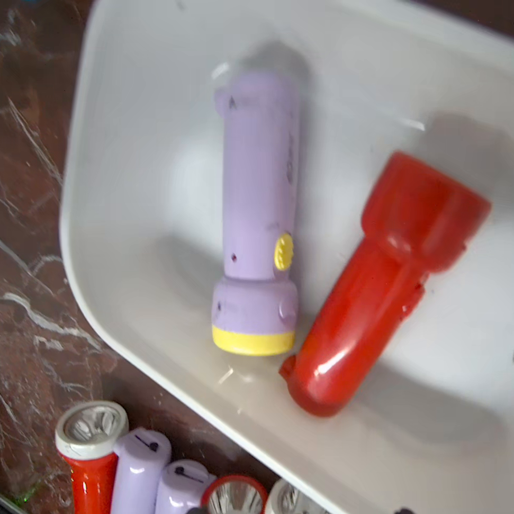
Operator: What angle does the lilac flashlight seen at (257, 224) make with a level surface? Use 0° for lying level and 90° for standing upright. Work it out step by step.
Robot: Ends: lower (251, 355); upper (264, 70)
Axis, upper to lower (right, down, forward): [-0.06, 1.00, 0.03]
Up: [-0.47, 0.11, -0.88]
Result: 6 degrees
